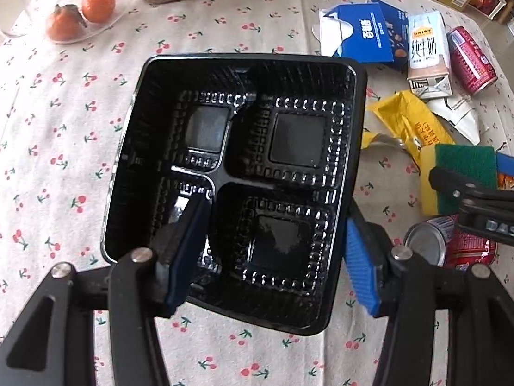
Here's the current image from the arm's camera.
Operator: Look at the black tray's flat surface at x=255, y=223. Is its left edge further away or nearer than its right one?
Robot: further away
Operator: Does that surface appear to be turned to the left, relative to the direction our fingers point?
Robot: yes
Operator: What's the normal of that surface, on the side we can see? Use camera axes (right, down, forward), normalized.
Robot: (-0.30, -0.12, -0.95)
